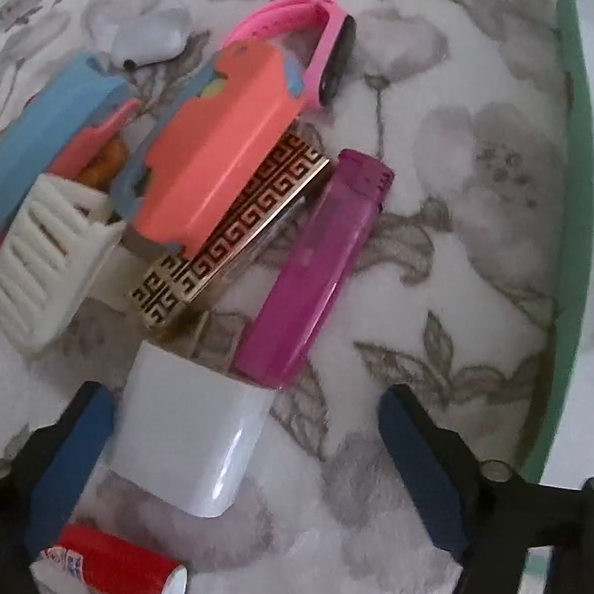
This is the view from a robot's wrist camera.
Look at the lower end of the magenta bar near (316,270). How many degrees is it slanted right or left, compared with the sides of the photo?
left by 28 degrees
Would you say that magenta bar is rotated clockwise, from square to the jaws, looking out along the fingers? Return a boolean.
true
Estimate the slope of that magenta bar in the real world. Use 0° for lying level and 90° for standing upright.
0 degrees
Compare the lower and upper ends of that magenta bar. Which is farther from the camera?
upper
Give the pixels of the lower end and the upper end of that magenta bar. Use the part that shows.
(254,382) and (373,157)
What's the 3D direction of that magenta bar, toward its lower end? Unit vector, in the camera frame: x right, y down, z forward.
(-0.48, 0.88, -0.07)
